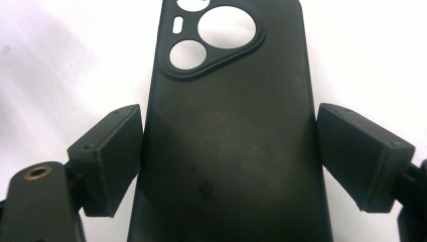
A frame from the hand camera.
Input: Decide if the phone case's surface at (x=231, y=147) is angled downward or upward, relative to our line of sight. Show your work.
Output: Normal (right, down, forward): [-0.03, -0.27, -0.96]
Result: Up.
